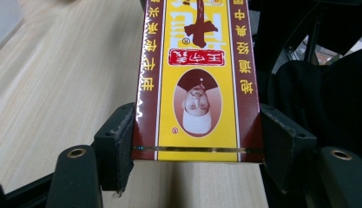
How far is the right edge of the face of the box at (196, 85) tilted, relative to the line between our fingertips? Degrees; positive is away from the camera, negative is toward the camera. -1
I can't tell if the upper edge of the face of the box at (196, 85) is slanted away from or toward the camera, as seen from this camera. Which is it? away from the camera
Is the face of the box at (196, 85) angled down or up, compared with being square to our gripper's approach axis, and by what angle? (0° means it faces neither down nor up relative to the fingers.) 37° up
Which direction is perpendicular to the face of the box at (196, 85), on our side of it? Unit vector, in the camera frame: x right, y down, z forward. x=0.00, y=-0.33, z=-0.94
